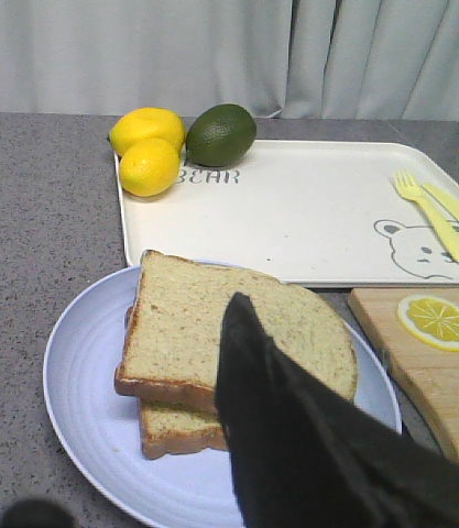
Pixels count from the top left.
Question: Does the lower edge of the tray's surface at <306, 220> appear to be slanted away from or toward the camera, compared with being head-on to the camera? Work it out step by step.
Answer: Normal (right, down, forward): x=0.17, y=-0.78, z=-0.61
Result: toward the camera

